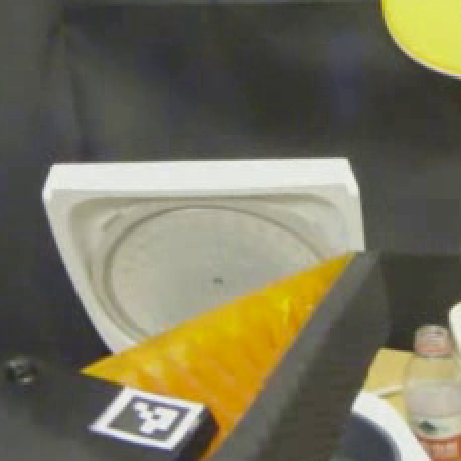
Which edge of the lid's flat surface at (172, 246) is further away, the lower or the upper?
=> Lower
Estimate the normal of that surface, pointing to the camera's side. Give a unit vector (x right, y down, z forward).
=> (0.08, 0.61, -0.79)
